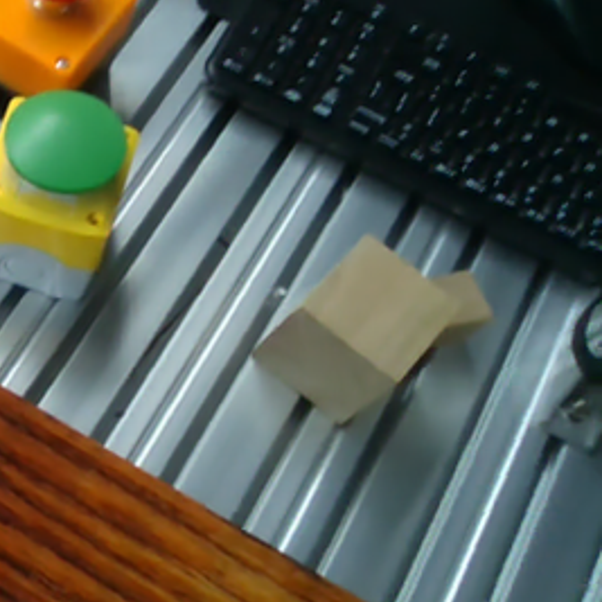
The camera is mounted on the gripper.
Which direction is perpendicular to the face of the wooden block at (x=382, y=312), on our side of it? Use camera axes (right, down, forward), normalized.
x=0.36, y=-0.50, z=-0.79
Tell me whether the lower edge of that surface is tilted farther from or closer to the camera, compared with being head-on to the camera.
Closer to the camera
